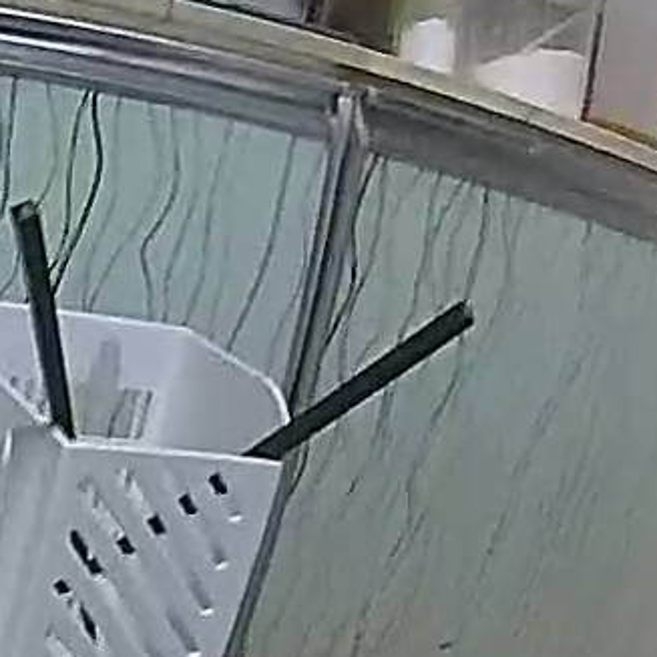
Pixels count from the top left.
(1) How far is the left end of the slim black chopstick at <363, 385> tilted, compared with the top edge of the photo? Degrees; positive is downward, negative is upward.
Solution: 35
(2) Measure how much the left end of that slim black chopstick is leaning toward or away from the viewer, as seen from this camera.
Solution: 13° away from the viewer
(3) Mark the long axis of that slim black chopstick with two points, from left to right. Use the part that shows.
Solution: <254, 461> and <471, 309>
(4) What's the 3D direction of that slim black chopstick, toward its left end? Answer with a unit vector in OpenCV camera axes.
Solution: x=-0.80, y=0.56, z=0.22
